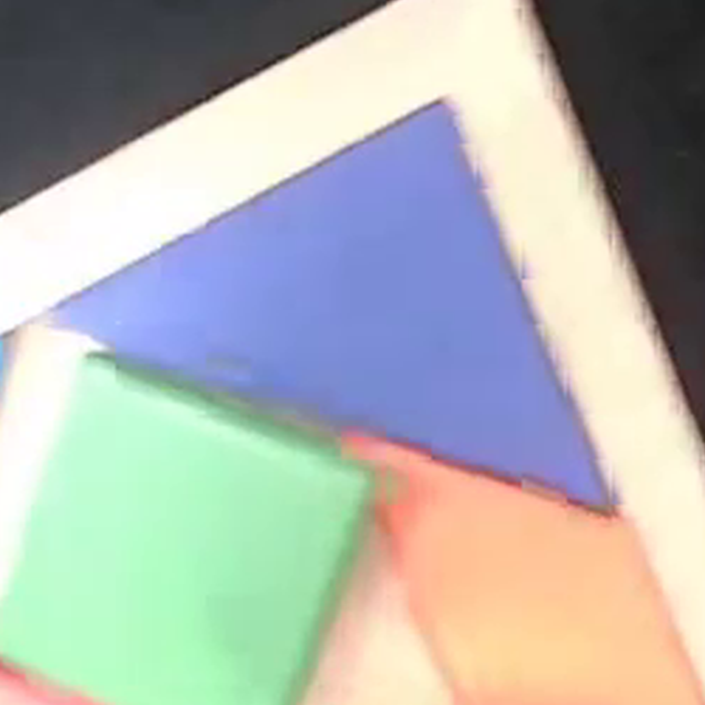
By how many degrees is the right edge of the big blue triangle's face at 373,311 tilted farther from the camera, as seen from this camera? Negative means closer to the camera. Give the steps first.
Normal (right, down, forward): (0.07, 0.14, -0.99)
Result: 5

